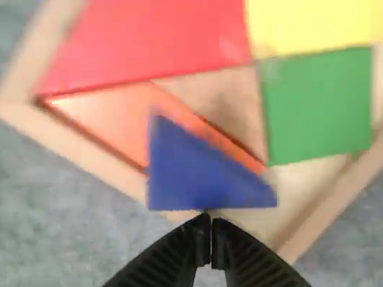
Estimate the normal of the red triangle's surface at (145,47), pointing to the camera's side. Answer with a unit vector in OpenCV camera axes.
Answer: x=-0.09, y=0.22, z=-0.97
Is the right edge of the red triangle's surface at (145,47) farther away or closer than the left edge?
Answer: closer
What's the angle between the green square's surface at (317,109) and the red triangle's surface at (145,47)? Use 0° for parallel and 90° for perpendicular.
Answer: 3°
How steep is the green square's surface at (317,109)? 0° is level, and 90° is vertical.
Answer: 5°
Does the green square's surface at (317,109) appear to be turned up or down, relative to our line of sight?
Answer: down
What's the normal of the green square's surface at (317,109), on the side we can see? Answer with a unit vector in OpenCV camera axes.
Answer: x=-0.04, y=0.23, z=-0.97
